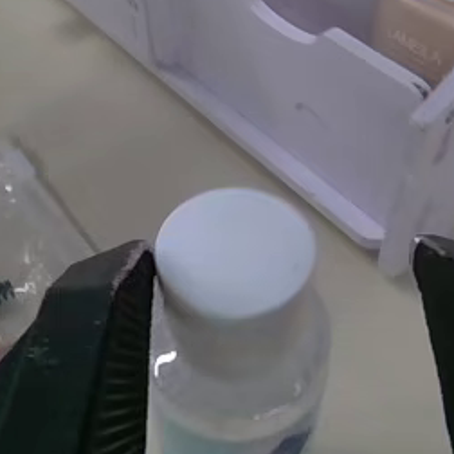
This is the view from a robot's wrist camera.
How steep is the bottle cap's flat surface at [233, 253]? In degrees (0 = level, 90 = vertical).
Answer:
5 degrees.
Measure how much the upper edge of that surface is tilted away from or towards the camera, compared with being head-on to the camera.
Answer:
36 degrees away from the camera.
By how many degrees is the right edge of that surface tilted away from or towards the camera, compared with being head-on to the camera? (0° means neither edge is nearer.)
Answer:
8 degrees towards the camera.
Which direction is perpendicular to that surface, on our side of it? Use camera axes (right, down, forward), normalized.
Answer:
(-0.12, -0.62, -0.78)
